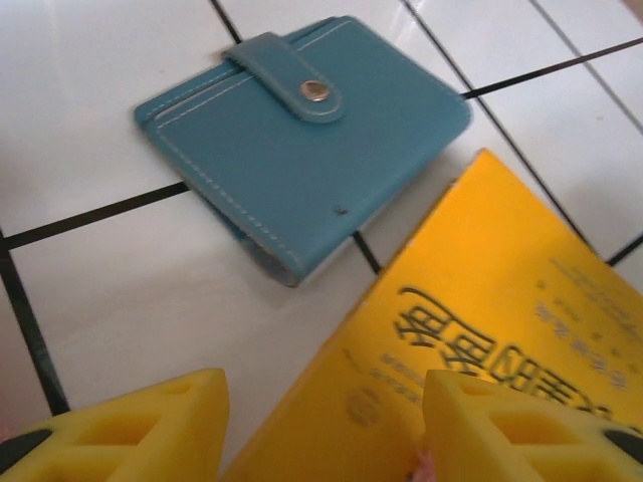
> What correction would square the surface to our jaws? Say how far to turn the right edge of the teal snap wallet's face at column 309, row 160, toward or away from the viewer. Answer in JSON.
{"turn": "toward", "degrees": 14}
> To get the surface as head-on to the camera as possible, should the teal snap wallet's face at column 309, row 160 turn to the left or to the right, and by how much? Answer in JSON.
{"turn": "left", "degrees": 15}
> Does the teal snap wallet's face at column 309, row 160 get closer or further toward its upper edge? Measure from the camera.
further
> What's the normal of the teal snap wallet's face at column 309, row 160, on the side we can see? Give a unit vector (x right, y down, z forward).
x=0.24, y=-0.42, z=-0.87
